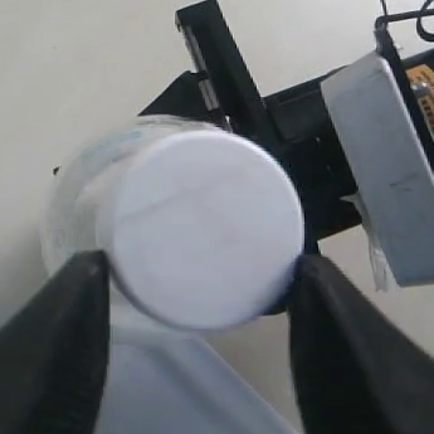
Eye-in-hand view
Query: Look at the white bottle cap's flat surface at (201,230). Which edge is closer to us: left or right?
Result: Left
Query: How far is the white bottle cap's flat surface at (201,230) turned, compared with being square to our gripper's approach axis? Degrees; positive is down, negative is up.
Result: -22
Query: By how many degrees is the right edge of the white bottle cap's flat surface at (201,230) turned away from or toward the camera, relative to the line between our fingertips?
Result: 11 degrees away
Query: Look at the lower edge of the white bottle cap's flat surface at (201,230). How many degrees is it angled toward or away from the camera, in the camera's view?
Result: 8 degrees away
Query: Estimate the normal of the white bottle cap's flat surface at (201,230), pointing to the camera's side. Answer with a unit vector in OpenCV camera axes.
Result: (0.21, 0.11, -0.97)
